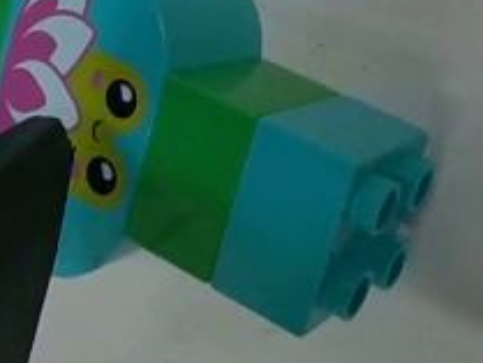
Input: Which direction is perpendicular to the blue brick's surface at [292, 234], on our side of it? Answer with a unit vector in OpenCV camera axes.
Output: (-0.52, 0.20, -0.83)
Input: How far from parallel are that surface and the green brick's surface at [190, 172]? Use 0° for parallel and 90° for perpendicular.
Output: 1 deg.
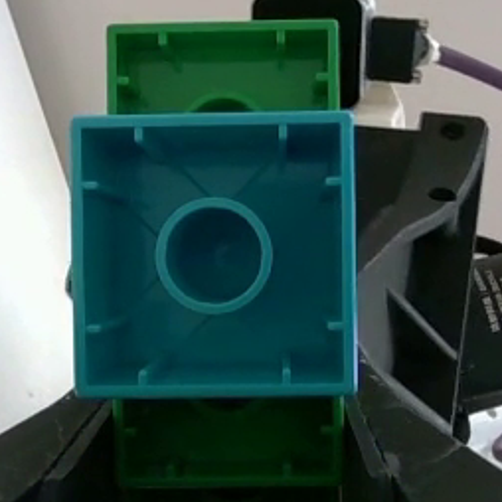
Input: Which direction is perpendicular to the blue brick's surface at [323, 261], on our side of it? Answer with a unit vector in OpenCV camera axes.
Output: (-0.06, 0.00, -1.00)
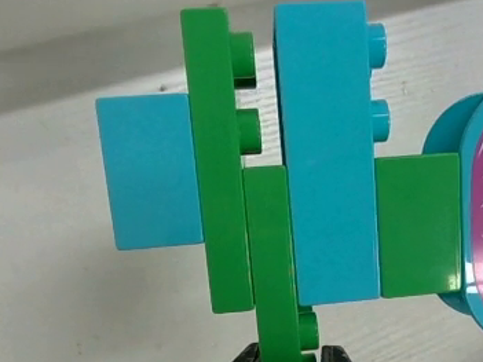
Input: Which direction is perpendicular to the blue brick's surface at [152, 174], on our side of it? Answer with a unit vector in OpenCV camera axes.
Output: (-0.07, 0.03, -1.00)
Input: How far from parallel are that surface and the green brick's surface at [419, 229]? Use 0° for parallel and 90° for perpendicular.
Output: 1 deg.
